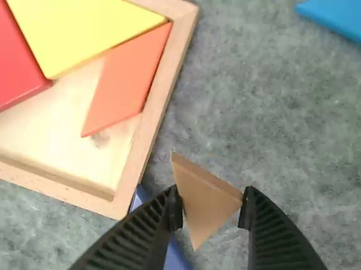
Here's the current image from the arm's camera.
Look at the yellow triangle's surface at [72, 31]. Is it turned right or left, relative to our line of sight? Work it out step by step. Normal (right, down, forward): (-0.11, 0.11, -0.99)
Result: Left.
